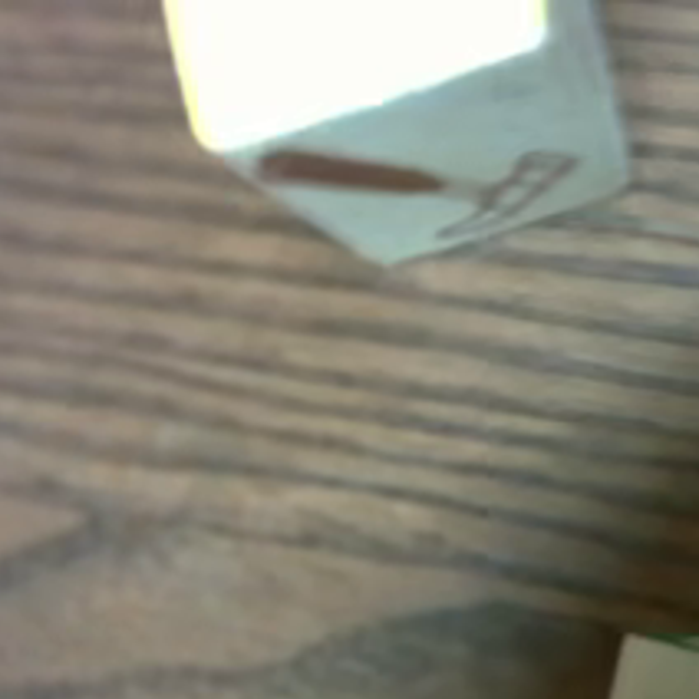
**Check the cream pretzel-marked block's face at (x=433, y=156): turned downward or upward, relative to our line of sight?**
down

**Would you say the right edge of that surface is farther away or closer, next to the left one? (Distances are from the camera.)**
farther away

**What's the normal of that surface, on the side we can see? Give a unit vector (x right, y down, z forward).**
x=0.18, y=0.93, z=-0.33

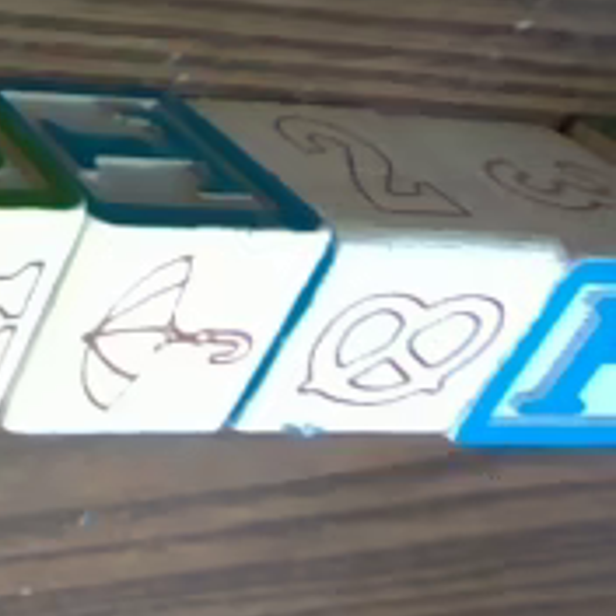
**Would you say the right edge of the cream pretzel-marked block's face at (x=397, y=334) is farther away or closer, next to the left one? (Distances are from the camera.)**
farther away

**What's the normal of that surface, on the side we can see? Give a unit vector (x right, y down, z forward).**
x=0.57, y=0.62, z=-0.54

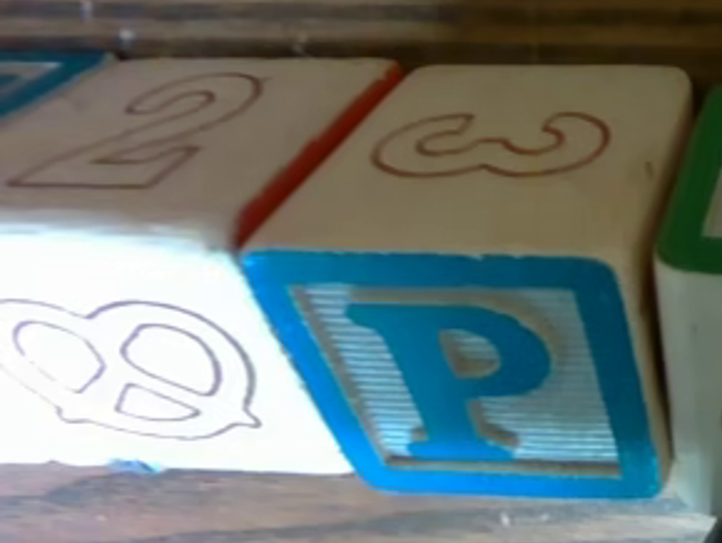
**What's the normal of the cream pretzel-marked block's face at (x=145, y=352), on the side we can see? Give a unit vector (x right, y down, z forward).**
x=-0.44, y=0.62, z=-0.65

